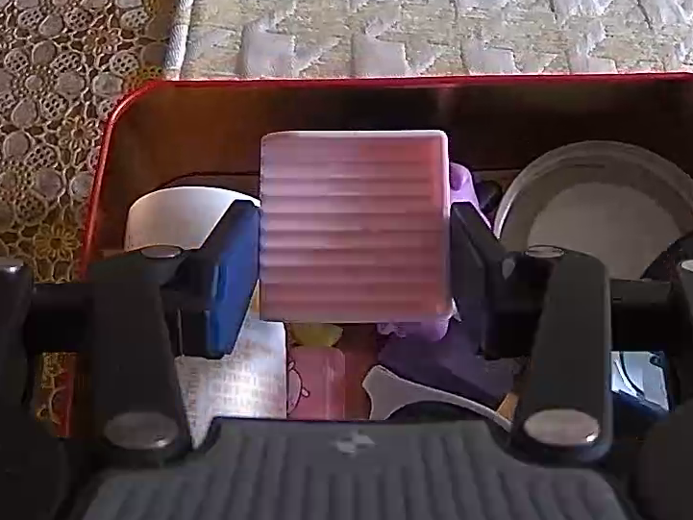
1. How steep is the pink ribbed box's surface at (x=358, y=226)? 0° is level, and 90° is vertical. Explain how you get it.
Normal (right, down, forward): [-0.06, -0.10, -0.99]
Up: [0.02, -0.39, -0.92]
Result: 18 deg.
